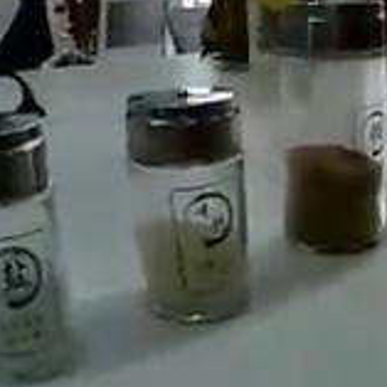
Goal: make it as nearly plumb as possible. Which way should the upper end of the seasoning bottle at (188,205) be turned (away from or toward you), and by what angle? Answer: turn it 3° toward me
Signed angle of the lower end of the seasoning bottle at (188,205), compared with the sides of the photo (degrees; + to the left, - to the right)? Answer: -4
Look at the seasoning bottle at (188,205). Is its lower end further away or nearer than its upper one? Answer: further away
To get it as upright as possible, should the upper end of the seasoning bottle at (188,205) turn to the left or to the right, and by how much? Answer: 0°
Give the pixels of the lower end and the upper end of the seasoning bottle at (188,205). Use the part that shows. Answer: (198,320) and (181,89)
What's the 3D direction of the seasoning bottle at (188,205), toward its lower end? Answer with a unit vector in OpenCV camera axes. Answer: x=0.06, y=0.96, z=0.29
